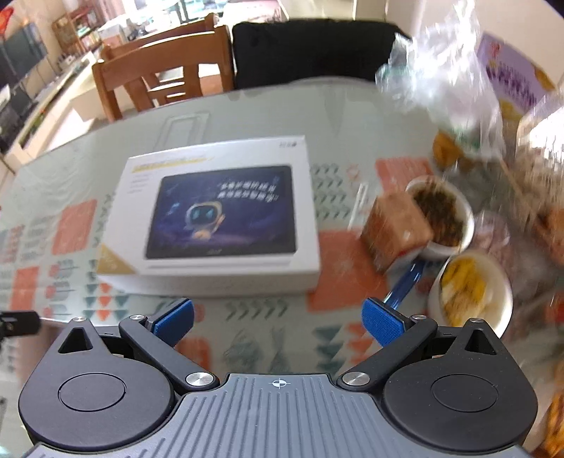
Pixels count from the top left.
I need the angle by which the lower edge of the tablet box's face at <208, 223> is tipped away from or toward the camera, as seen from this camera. Toward by 30 deg.
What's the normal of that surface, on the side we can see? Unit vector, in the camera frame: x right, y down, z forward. x=-0.05, y=-0.46, z=-0.89
